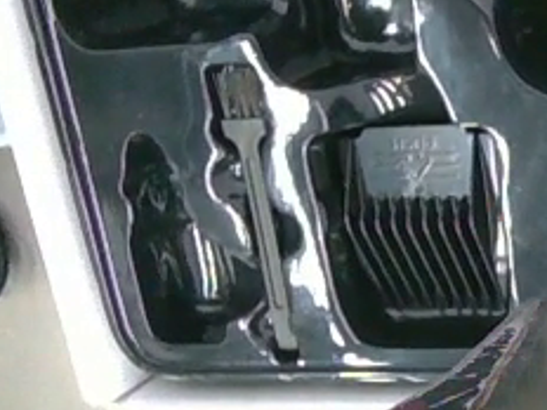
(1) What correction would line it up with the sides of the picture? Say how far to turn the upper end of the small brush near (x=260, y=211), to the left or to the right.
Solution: Turn it 11° right.
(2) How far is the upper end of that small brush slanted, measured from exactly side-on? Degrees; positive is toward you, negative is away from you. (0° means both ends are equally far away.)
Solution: 14
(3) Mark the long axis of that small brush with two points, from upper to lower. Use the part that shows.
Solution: (x=232, y=66) and (x=289, y=353)
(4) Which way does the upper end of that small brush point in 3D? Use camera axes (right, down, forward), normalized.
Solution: [-0.18, -0.96, -0.23]
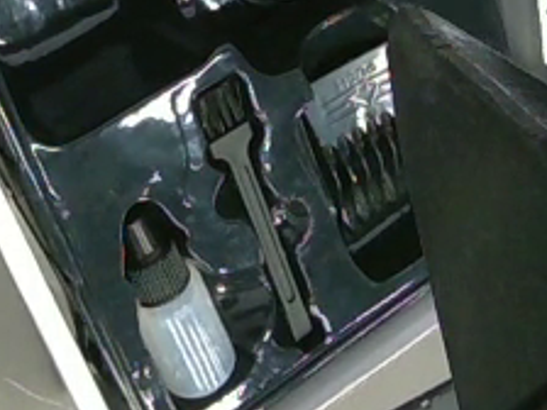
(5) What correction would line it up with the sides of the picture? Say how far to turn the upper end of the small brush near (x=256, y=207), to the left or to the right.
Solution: Turn it 20° right.
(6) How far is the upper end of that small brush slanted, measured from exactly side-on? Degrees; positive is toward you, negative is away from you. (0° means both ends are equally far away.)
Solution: 34
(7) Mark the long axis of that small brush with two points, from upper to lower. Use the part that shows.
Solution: (x=211, y=85) and (x=306, y=338)
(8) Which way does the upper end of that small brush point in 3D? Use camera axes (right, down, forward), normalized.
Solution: [-0.28, -0.78, -0.55]
